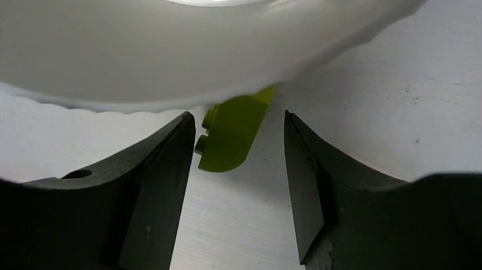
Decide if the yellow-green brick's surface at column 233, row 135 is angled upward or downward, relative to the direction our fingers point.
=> upward
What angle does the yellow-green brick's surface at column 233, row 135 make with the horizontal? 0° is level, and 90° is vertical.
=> 10 degrees
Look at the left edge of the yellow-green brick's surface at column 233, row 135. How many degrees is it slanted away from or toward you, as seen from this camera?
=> 6 degrees away from me
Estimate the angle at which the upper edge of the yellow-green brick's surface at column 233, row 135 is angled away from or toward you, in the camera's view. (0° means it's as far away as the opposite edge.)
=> 32 degrees toward me
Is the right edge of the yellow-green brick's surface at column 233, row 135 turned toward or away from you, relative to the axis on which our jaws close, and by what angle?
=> 2 degrees toward me
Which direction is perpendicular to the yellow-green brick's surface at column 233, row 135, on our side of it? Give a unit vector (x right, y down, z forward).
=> x=-0.07, y=0.52, z=-0.85
